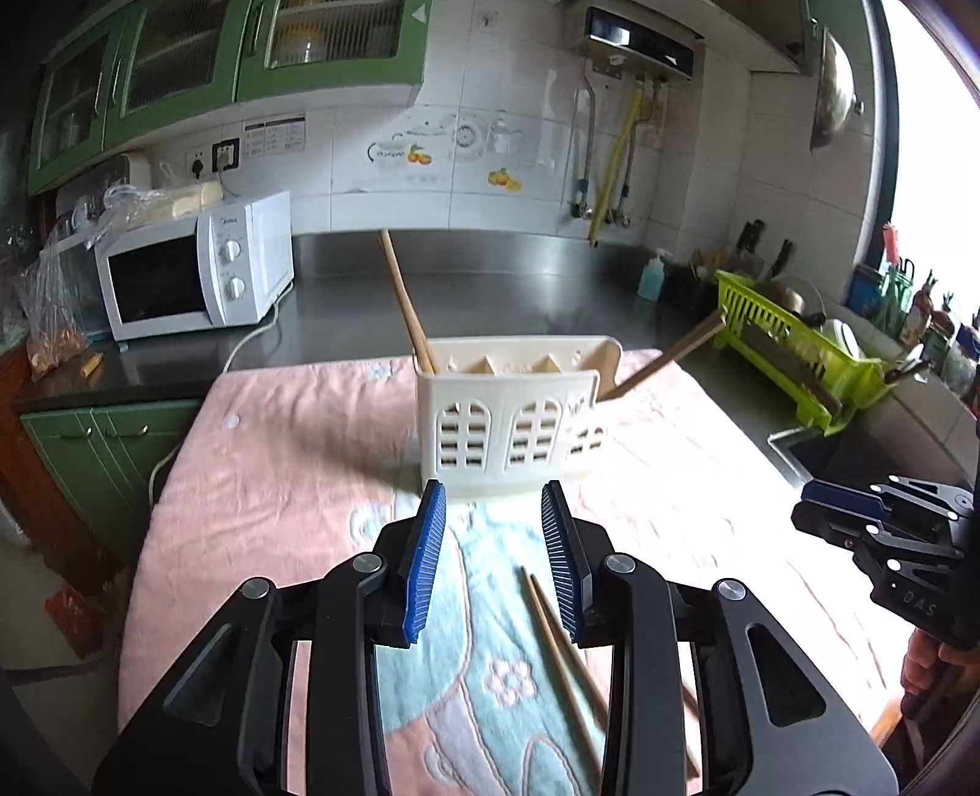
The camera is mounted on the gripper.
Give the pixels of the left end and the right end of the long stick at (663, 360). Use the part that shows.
(599, 404) and (725, 315)
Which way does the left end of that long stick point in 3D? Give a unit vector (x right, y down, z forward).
(-0.57, 0.49, 0.66)
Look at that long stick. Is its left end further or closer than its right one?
further
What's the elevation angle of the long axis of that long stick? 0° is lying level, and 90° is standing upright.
56 deg
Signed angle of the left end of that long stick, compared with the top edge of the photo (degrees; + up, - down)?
-35
